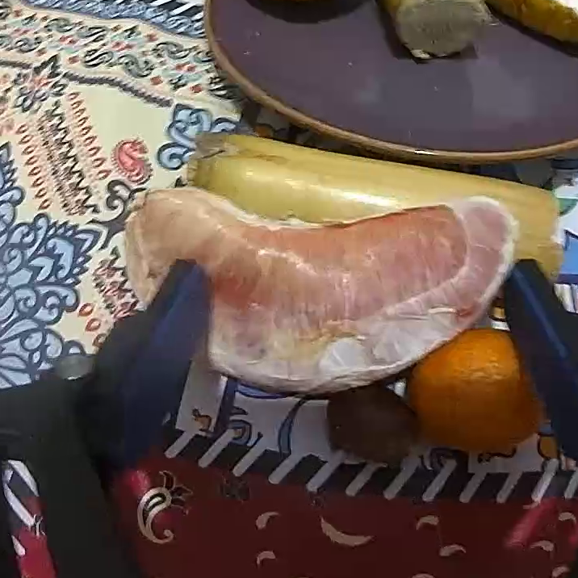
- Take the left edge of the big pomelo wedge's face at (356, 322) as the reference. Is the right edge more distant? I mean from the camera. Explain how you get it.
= Normal (right, down, forward): [-0.32, 0.01, -0.95]
Result: no
